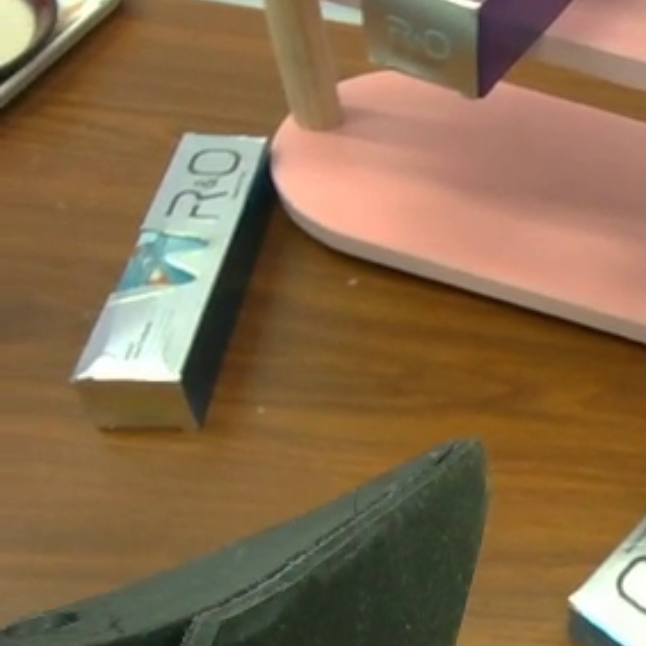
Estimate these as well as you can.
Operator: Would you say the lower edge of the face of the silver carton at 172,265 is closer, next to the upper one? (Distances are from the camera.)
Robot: Yes.
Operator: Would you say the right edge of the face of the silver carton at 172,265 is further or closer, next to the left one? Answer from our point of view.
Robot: Closer.
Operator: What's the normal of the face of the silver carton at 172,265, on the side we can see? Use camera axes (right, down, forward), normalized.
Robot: [-0.18, -0.66, -0.73]
